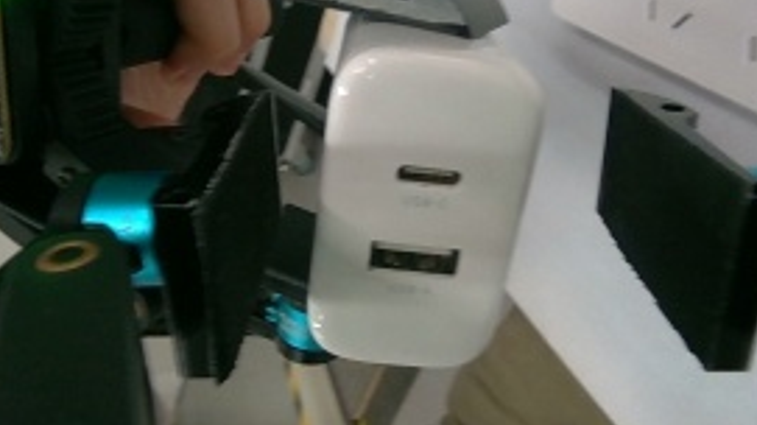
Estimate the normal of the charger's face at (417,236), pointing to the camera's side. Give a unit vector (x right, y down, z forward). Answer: x=-0.14, y=0.41, z=-0.90
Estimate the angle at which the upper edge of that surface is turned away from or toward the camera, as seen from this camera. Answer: toward by 26 deg
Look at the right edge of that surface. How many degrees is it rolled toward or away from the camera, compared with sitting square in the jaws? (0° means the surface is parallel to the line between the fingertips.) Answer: toward by 8 deg
